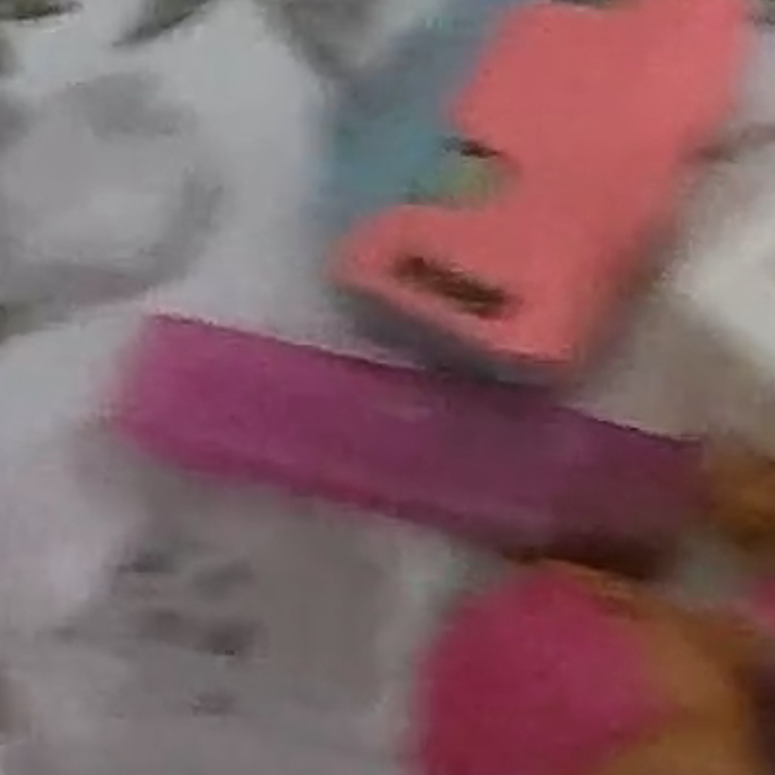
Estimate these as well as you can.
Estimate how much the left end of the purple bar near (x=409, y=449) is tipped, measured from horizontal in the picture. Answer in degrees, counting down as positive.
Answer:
-13
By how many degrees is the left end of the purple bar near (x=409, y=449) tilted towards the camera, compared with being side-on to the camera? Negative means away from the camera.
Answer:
-13
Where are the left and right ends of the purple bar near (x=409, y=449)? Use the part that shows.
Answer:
(x=116, y=380) and (x=703, y=515)
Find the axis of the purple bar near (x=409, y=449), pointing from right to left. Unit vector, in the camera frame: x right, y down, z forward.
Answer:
x=-0.95, y=-0.21, z=0.24
